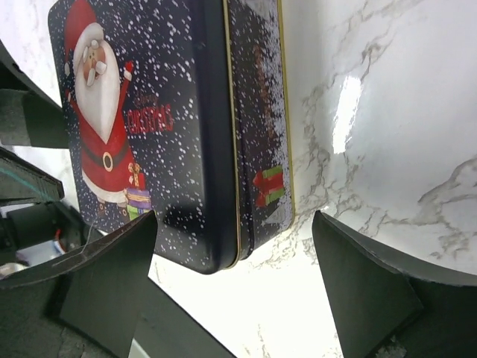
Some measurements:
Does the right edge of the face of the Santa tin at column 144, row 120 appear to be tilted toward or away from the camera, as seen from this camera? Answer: Toward.
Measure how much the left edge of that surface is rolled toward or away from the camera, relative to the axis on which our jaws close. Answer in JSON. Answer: {"direction": "away", "degrees": 41}
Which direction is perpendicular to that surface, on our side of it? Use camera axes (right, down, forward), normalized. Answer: x=-0.65, y=0.17, z=-0.74
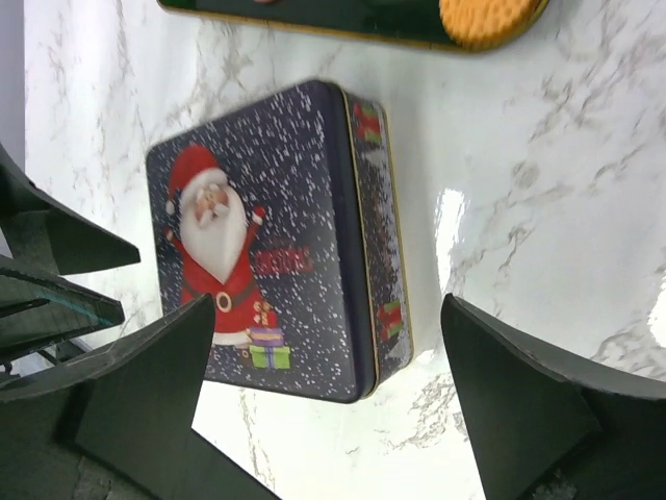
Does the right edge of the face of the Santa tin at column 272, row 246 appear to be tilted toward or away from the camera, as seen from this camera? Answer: Toward.
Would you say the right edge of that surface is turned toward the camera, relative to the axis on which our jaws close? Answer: Yes.
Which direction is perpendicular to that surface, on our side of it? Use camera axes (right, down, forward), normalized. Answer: x=-0.57, y=0.08, z=-0.82
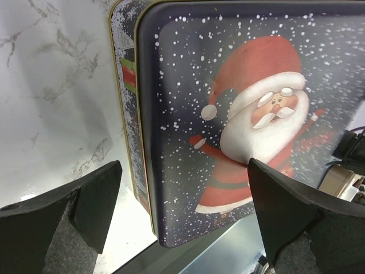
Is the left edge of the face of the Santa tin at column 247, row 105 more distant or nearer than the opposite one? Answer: Nearer.
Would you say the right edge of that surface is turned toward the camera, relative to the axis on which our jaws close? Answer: No.
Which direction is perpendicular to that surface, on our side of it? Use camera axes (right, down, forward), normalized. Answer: x=0.41, y=0.51, z=-0.76
